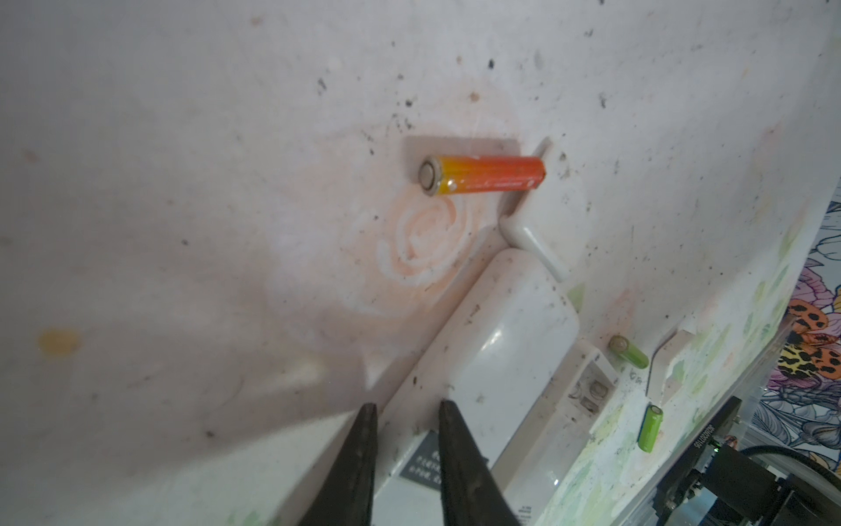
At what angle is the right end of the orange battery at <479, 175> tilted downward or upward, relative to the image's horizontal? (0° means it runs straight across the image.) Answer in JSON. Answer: {"direction": "none", "degrees": 0}
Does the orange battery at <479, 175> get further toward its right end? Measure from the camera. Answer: yes
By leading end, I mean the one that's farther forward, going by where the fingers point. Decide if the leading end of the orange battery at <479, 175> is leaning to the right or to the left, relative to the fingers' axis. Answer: right
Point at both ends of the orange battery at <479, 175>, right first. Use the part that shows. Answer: <545, 174> and <418, 175>
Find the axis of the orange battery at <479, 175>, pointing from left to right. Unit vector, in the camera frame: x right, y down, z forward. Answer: (0.86, -0.13, 0.48)
